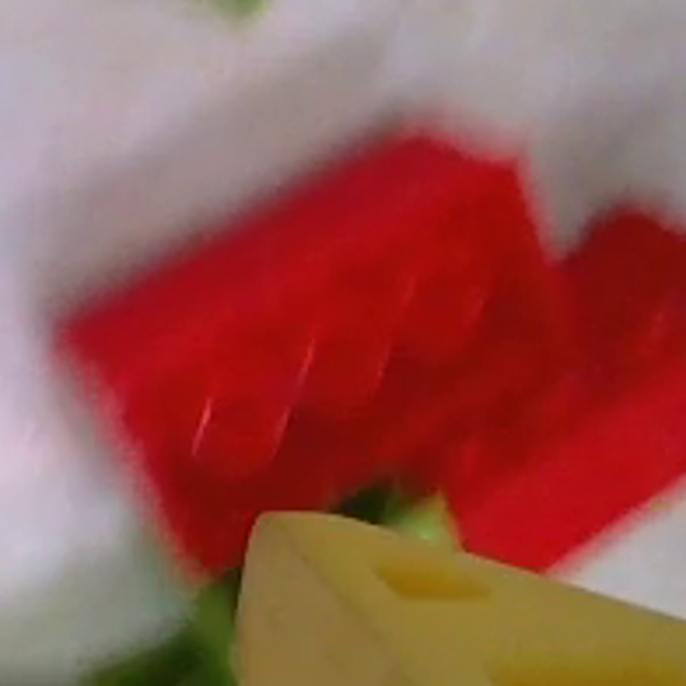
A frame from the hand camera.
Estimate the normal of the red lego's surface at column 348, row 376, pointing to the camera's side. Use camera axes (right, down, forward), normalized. [0.54, 0.37, -0.76]
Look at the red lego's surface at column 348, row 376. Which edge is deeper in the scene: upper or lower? lower
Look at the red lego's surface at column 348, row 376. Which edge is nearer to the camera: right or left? left
